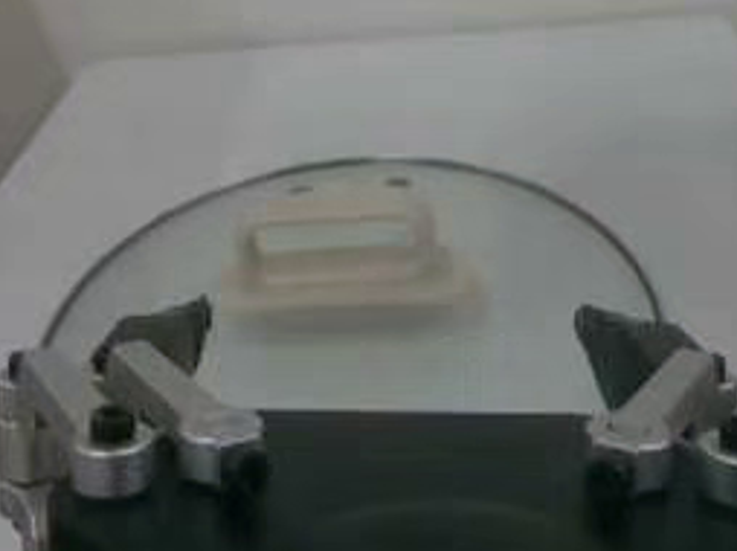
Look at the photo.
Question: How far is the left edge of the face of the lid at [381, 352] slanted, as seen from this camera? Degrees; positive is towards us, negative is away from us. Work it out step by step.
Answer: Normal (right, down, forward): [-0.11, -0.75, -0.65]
Result: -8

